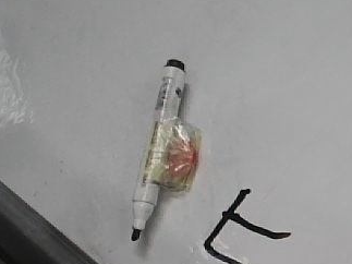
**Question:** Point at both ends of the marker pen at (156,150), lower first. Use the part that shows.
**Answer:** (134,240) and (177,60)

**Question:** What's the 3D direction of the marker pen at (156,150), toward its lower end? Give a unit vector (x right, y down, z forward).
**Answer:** x=-0.22, y=0.93, z=-0.29

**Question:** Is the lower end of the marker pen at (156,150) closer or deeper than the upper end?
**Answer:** Closer

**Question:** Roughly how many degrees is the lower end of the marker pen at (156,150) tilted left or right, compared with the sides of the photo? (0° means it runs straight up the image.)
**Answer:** 13° left

